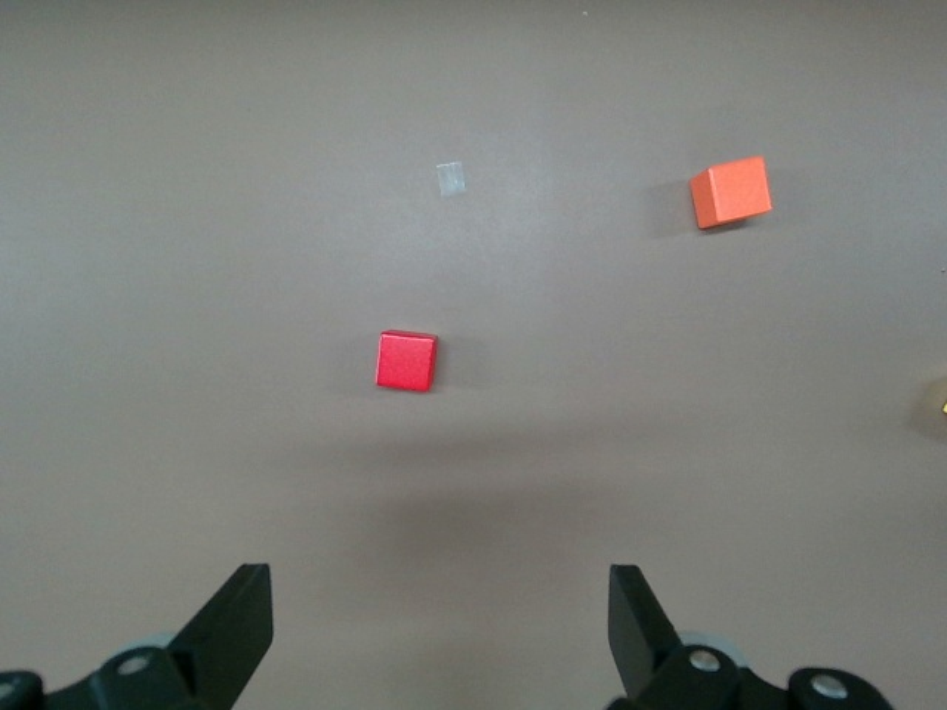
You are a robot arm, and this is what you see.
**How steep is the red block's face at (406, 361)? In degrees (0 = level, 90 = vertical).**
0 degrees

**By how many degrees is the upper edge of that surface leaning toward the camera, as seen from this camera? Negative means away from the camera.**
6

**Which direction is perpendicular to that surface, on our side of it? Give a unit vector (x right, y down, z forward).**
x=-0.01, y=0.09, z=-1.00

